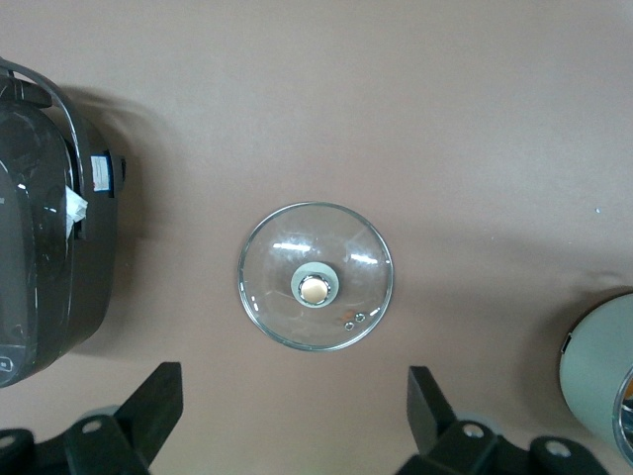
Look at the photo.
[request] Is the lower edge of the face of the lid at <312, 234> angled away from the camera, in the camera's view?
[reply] yep
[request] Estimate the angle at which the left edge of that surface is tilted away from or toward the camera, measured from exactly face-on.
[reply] 3° away
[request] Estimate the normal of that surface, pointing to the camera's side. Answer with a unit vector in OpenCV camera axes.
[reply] x=-0.05, y=0.15, z=-0.99
